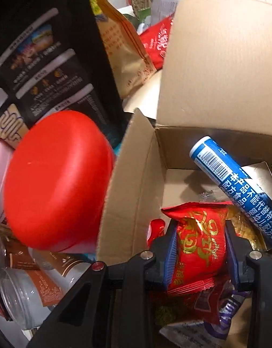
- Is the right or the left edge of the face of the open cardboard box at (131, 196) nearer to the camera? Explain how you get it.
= Normal (right, down, forward): (0.91, 0.03, -0.42)
Result: Left.
